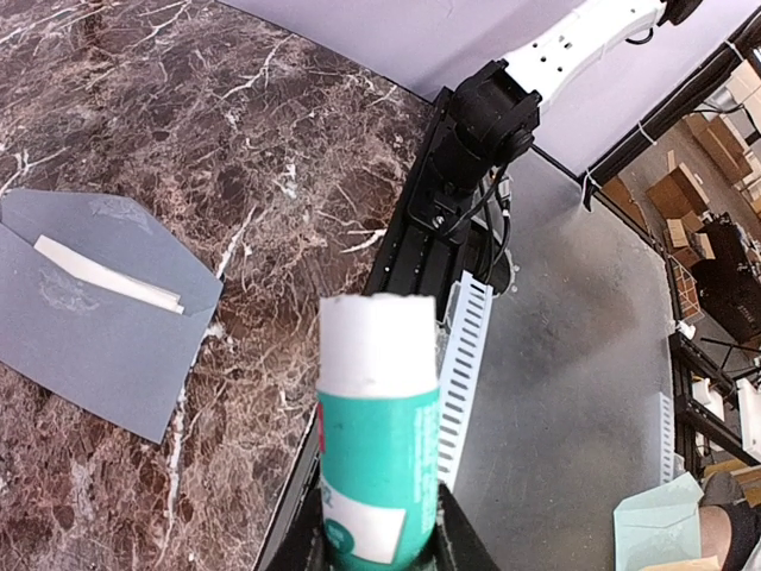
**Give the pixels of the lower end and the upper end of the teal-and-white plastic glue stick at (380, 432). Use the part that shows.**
(382, 570) and (377, 294)

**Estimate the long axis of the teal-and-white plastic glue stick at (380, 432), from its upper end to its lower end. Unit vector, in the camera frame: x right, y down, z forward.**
x=0.02, y=1.00, z=-0.04

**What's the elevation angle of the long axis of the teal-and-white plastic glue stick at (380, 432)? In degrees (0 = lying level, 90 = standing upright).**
24 deg.

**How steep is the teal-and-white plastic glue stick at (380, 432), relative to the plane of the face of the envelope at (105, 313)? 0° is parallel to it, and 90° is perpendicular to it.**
24 deg.

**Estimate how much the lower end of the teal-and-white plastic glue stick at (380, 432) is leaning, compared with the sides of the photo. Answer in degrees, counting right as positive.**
1

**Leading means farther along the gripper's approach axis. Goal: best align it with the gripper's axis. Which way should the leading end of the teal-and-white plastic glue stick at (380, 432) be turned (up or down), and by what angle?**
Turn it down by 64 deg.

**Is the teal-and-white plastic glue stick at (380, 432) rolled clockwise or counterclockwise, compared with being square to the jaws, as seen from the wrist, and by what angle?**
0 deg.

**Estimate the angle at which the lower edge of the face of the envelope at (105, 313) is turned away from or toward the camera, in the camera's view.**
Toward by 22 deg.

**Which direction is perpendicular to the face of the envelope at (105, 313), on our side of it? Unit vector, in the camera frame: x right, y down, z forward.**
x=0.43, y=-0.44, z=-0.79

